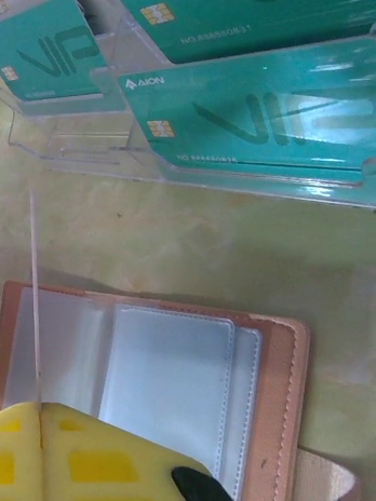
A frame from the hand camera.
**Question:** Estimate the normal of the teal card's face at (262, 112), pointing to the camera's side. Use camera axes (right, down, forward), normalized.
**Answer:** x=-0.51, y=0.74, z=-0.43

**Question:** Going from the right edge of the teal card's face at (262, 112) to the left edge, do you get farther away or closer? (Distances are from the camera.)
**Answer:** farther away

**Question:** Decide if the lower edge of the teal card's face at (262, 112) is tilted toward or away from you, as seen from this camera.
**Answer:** away from me

